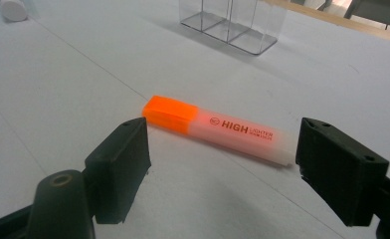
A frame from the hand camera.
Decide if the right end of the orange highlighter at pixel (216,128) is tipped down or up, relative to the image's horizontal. Down.
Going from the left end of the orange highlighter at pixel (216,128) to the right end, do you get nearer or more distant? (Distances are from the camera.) Nearer.
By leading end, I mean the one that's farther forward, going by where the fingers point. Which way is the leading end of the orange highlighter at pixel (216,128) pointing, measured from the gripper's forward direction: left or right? Left.
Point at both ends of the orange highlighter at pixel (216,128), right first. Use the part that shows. (292,152) and (144,106)
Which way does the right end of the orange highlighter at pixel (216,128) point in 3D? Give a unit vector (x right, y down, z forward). [0.93, 0.28, -0.23]
